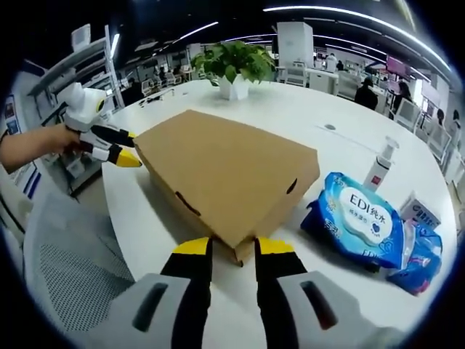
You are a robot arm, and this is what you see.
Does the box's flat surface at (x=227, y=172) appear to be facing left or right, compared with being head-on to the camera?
left

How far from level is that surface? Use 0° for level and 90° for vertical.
2 degrees

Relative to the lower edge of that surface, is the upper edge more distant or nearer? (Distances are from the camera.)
more distant

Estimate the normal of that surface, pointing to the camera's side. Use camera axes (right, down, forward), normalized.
x=-0.12, y=-0.70, z=-0.70

